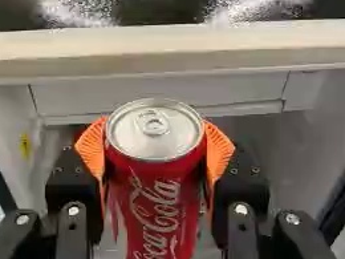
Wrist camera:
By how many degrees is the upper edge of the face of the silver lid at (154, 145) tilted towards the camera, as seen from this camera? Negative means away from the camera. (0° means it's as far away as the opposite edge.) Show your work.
Normal (right, down, forward): [0.03, -0.70, -0.71]
Result: -42
